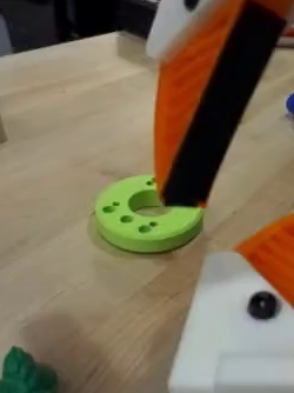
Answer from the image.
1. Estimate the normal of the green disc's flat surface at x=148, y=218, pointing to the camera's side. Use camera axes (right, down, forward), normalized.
x=-0.03, y=-0.78, z=-0.63
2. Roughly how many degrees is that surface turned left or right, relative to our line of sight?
Left by 3 degrees.
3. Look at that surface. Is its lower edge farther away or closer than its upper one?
Closer.
